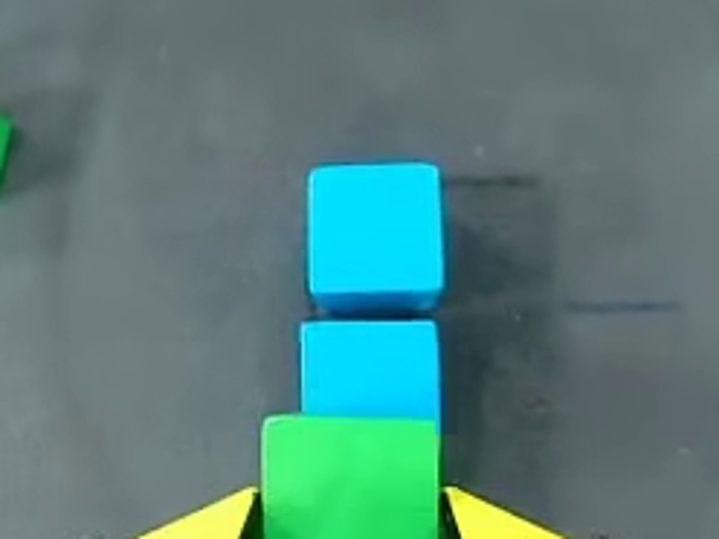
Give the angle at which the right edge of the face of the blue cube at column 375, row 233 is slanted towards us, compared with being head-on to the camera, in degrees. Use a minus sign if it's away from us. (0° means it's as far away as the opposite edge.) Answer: 3
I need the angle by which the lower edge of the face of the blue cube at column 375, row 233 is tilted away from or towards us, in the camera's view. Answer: Towards by 14 deg.
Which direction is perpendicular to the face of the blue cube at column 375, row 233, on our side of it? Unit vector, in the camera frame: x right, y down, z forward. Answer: (-0.07, -0.19, -0.98)
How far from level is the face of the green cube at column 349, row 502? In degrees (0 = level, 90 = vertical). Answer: 2 deg.
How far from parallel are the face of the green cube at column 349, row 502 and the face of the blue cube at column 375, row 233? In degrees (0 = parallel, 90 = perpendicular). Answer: 4 deg.
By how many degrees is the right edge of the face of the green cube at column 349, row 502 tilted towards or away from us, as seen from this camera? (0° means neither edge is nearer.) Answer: Towards by 4 deg.
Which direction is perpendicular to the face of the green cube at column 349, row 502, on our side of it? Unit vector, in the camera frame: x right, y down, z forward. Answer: (-0.04, -0.25, -0.97)
